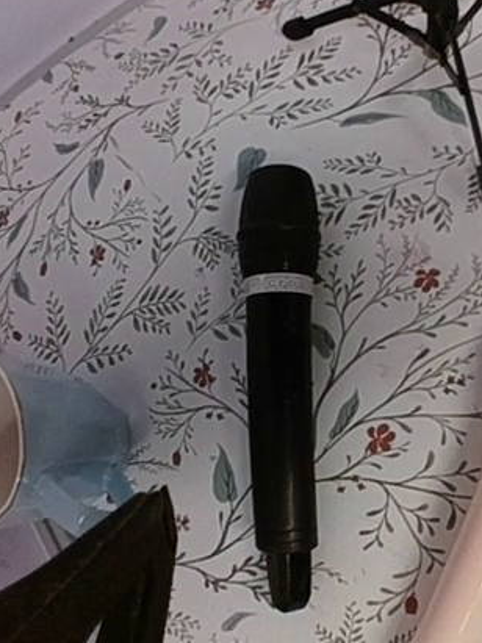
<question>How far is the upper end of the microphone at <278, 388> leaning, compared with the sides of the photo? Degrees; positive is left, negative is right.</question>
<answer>2</answer>
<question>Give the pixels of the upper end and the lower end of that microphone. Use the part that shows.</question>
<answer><278, 166> and <292, 610></answer>
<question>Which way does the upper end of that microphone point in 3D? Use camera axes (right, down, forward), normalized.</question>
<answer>(0.00, -0.99, 0.11)</answer>
